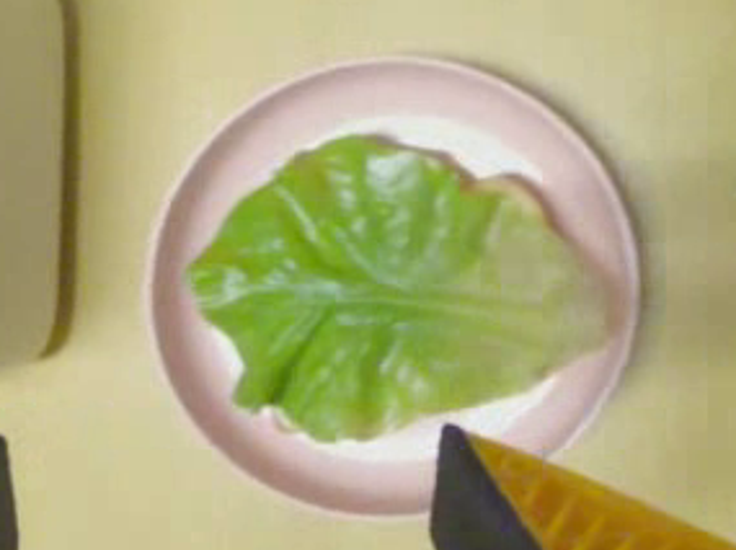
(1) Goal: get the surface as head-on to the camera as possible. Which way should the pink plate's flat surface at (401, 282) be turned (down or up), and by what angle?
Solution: Turn it up by 7°.
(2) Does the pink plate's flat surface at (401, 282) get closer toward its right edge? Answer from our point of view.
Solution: Yes.
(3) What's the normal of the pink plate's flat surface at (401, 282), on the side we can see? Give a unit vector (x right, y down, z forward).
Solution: (-0.25, 0.11, -0.96)
